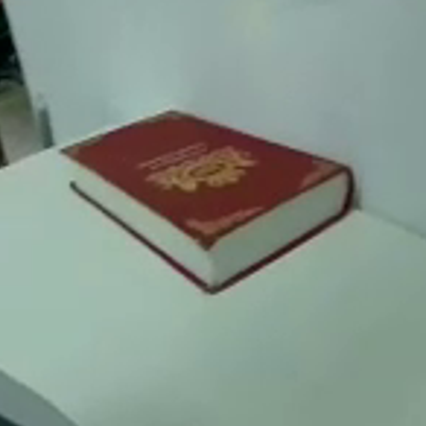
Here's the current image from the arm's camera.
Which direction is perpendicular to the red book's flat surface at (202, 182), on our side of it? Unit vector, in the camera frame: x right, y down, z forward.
[-0.06, -0.86, -0.50]
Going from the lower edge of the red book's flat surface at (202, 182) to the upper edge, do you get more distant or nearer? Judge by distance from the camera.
More distant
